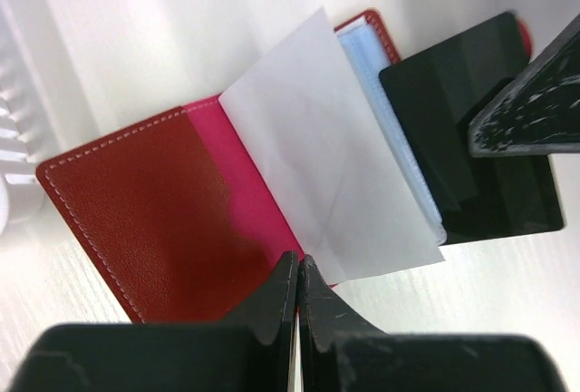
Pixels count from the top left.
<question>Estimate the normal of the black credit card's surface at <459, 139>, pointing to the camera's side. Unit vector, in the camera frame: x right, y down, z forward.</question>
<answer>x=-0.49, y=0.32, z=-0.81</answer>
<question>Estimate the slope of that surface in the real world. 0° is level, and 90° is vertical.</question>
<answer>38°</answer>
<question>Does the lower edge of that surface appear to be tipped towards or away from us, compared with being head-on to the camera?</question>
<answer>Away</answer>
